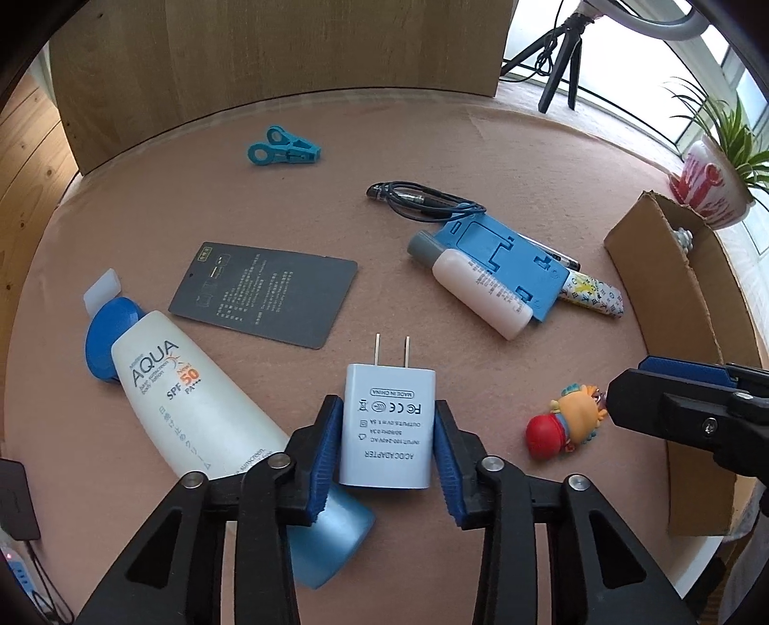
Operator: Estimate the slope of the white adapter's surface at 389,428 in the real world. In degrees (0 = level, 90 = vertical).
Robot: 2 degrees.
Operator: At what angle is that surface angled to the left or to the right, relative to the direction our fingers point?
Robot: Right by 5 degrees.
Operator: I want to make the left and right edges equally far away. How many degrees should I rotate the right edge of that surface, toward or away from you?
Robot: Turn it toward me by 5 degrees.
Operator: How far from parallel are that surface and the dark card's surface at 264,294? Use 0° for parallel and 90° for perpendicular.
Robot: 2 degrees.
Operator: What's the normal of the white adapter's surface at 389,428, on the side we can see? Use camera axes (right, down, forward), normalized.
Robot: (0.08, -0.40, -0.91)
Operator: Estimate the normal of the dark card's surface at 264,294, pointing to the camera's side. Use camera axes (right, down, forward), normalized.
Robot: (0.09, -0.42, -0.90)
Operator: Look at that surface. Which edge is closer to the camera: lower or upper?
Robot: Lower.
